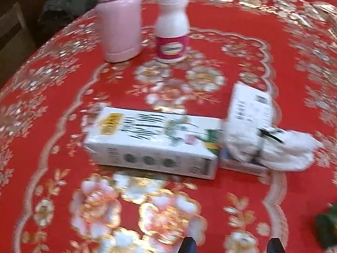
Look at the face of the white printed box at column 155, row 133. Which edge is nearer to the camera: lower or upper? The lower edge
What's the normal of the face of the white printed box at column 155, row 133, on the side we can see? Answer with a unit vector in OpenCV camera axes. (-0.05, -0.65, -0.75)
